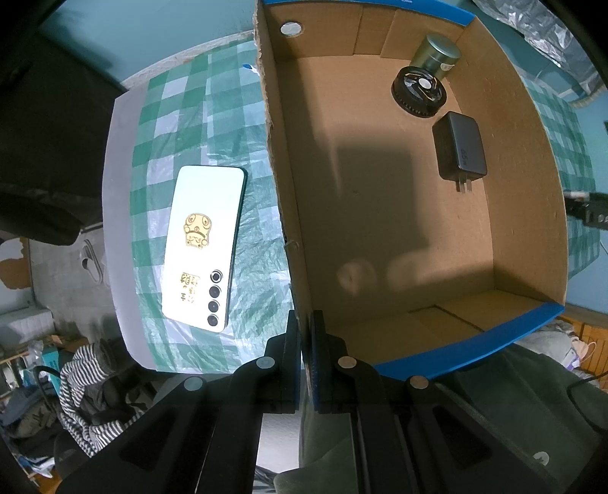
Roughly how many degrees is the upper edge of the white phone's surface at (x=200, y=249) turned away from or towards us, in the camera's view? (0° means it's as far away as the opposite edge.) 1° towards us
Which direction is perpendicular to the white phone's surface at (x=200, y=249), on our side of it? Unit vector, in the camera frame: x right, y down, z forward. [-0.01, 0.01, -1.00]
